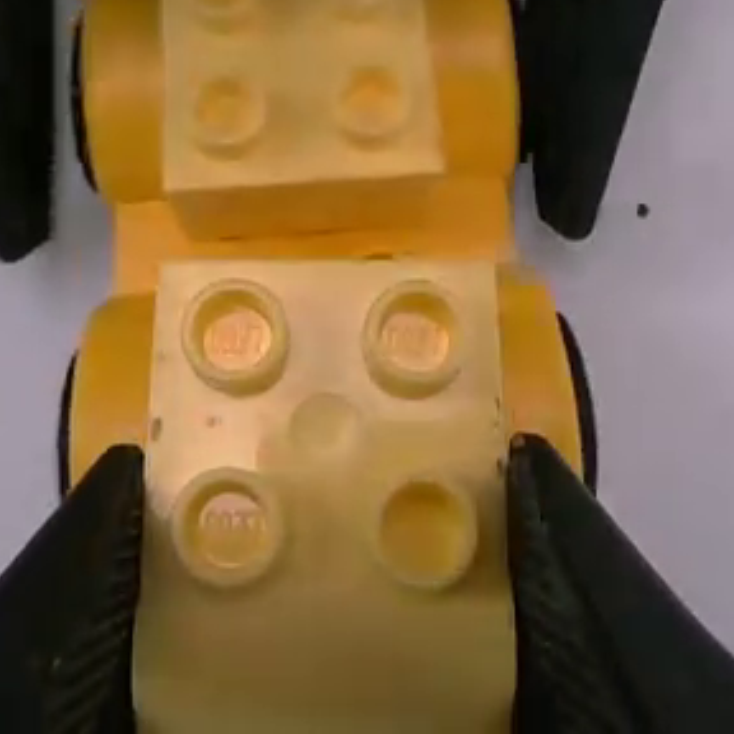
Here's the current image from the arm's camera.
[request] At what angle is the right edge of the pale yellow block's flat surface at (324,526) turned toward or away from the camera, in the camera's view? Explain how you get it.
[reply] Normal (right, down, forward): (0.04, -0.09, -1.00)
Result: 0°
